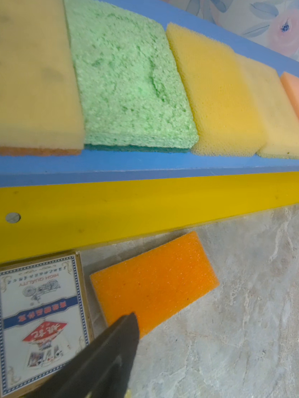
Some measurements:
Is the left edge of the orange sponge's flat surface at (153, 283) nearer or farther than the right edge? nearer
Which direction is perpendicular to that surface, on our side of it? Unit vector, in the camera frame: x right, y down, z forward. (0.25, -0.43, -0.86)
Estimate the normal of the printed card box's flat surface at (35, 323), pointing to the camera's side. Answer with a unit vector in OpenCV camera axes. (0.25, -0.45, -0.86)
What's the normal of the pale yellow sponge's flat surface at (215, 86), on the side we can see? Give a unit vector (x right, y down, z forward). (0.23, -0.42, -0.88)
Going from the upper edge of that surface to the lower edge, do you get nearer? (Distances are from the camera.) yes
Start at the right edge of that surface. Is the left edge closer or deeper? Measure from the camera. closer
